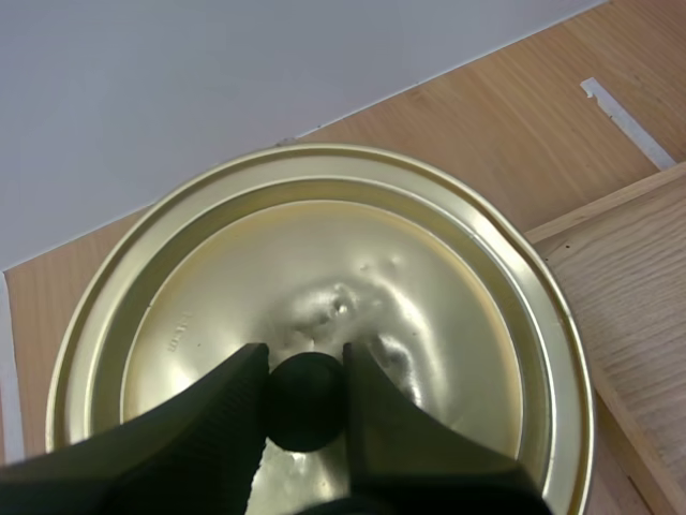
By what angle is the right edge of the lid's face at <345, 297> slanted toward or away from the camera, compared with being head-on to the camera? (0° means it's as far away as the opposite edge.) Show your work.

Normal (right, down, forward): x=-0.08, y=-0.17, z=-0.98
Result: toward the camera by 4 degrees

